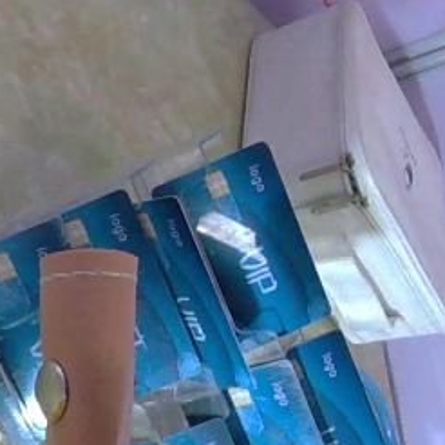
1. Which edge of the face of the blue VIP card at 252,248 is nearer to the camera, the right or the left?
left
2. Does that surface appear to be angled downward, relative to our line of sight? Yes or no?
yes
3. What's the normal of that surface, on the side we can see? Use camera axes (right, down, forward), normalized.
(0.23, 0.14, -0.96)
